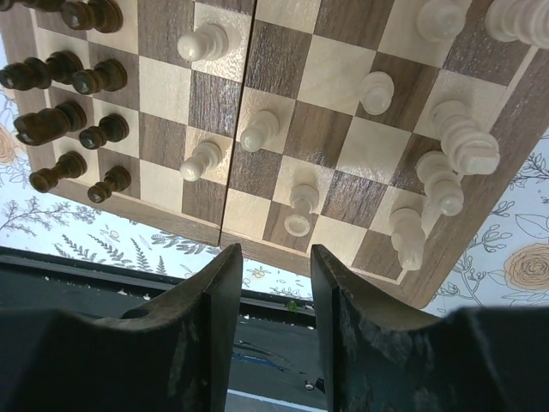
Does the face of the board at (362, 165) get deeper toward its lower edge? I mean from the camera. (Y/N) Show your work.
Normal (right, down, forward): [-0.21, 0.50, -0.84]
Result: Y
